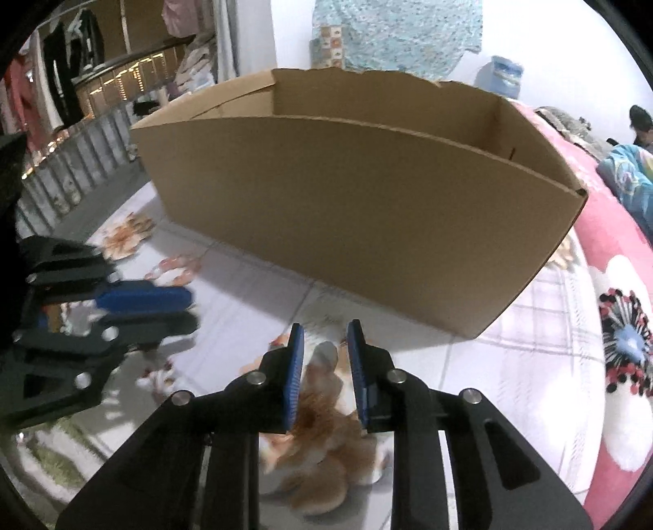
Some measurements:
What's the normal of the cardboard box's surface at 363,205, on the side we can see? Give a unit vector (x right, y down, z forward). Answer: (-0.45, 0.73, -0.51)
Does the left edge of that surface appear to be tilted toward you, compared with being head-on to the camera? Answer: no
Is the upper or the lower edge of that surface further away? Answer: the lower edge
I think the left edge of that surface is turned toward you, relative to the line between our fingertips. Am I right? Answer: no
